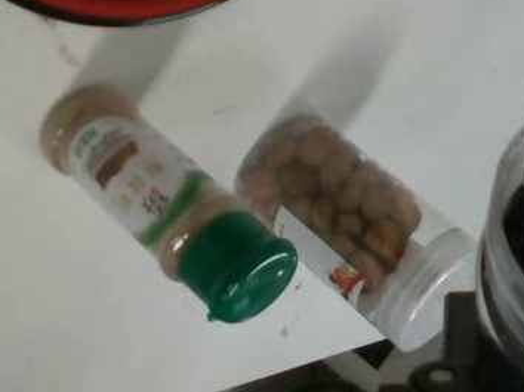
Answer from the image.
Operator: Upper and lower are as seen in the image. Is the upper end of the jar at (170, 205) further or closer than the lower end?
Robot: further
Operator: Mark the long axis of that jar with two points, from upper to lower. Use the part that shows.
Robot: (63, 98) and (268, 305)
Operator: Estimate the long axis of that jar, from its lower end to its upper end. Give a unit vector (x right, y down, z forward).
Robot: [-0.62, -0.62, 0.48]
